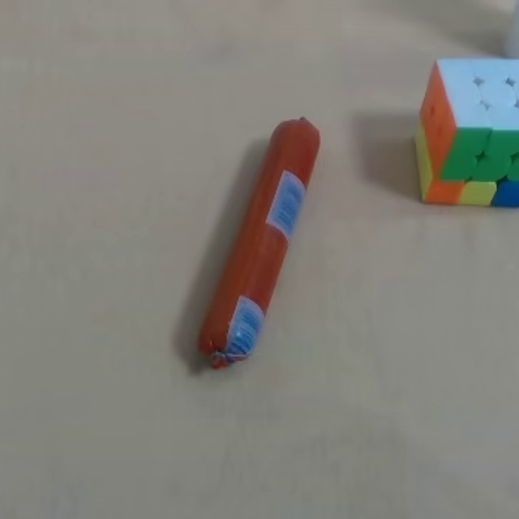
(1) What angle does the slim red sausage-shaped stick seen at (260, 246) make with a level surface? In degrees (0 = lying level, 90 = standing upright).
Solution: 3°
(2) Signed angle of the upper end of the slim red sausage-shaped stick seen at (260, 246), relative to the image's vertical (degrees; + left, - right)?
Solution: -18
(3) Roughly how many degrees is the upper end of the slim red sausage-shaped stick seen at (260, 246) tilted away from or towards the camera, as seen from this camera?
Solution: 41° away
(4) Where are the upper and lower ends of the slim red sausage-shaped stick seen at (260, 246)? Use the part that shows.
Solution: (302, 118) and (220, 369)
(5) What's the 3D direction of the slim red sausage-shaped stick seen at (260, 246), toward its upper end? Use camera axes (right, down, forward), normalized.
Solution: x=0.24, y=-0.74, z=0.63
